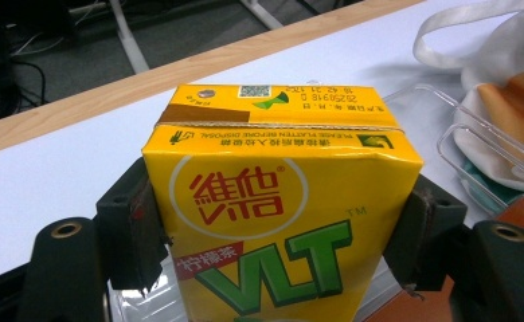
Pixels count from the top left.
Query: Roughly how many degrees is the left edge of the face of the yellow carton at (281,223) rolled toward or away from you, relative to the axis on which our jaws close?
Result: 3 degrees away
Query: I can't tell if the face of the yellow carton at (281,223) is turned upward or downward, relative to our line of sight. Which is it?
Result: down
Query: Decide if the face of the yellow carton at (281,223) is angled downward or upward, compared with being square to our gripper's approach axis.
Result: down
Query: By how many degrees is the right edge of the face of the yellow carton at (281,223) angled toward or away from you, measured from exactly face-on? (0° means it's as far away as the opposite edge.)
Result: 5 degrees away
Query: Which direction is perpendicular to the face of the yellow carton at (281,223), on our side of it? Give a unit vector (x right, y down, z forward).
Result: x=0.01, y=0.51, z=-0.86
